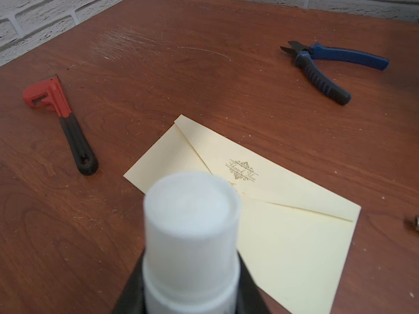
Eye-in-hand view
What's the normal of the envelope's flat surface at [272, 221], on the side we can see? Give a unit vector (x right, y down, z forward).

x=-0.05, y=-0.58, z=-0.81

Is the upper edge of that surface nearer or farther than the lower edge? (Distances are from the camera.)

farther

